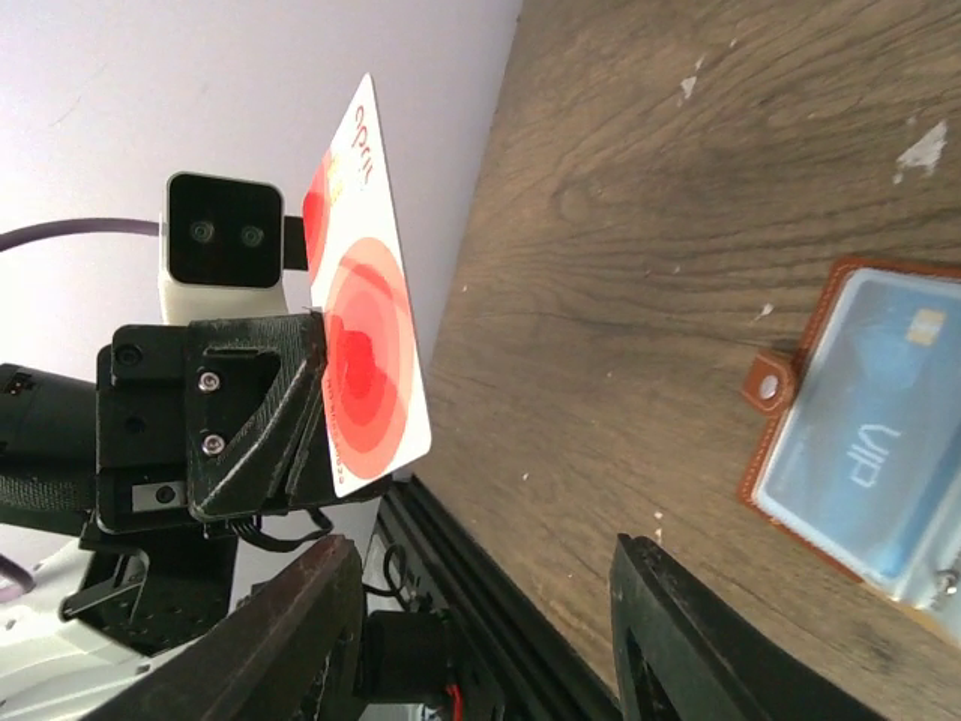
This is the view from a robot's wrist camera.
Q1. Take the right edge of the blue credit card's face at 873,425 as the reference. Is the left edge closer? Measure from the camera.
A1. no

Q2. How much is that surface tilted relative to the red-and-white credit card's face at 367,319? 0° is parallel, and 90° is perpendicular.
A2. 16 degrees

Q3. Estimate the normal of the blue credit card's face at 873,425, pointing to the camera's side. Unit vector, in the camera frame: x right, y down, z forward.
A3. [-0.89, -0.21, -0.39]

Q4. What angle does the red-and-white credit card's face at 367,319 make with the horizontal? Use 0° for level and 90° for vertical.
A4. 16 degrees

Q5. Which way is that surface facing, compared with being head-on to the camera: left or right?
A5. left

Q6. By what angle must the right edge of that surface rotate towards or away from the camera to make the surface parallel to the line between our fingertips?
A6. turn it away from the camera by 56 degrees

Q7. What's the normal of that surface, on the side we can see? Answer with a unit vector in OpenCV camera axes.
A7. [-0.83, 0.00, -0.56]

